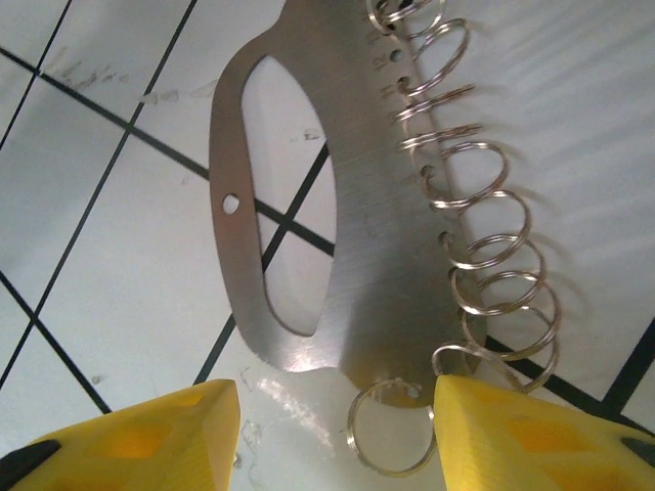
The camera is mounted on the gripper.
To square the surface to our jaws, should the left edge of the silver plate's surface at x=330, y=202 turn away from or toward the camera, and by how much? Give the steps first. Normal (right, down, forward): [-0.44, -0.18, -0.88]
Line between the fingertips: [1.00, -0.02, -0.01]
Result: turn it toward the camera by 25°
